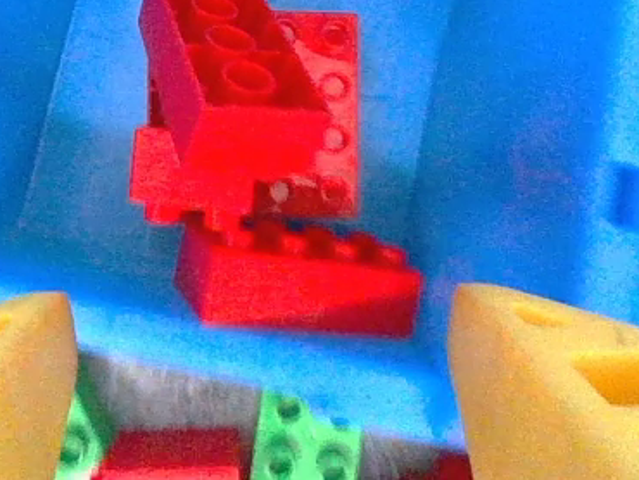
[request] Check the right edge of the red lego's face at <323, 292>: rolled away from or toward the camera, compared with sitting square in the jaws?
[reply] away
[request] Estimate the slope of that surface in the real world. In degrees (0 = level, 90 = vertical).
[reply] 20°
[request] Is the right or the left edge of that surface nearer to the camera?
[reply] left
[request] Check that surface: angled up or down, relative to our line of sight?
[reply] down
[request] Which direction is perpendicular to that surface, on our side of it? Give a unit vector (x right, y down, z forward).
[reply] [0.43, 0.25, -0.87]
